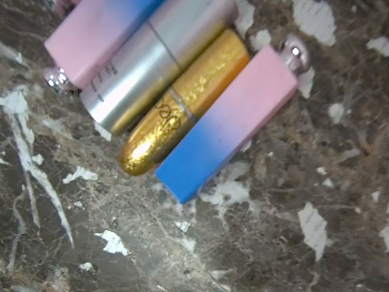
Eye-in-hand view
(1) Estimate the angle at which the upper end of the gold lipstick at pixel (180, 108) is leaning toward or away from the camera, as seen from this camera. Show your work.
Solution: Ends: upper (239, 37); lower (127, 172)
Axis, lower to upper (right, down, forward): x=0.70, y=-0.71, z=-0.07
Result: toward by 2°
